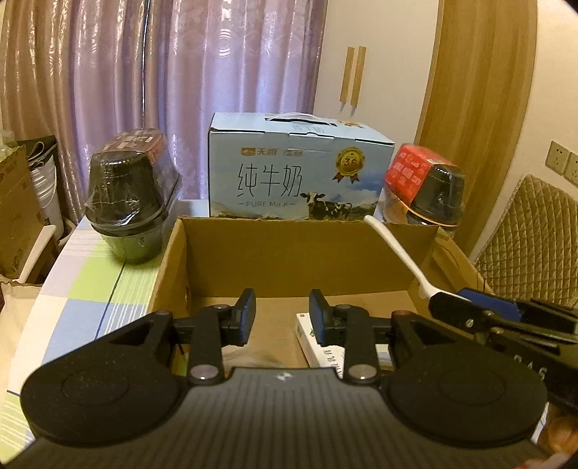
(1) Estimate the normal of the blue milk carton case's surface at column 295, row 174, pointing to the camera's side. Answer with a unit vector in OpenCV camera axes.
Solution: (0.20, 0.58, -0.79)
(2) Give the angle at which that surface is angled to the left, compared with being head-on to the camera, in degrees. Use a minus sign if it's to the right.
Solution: -14
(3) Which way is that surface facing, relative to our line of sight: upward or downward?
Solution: down
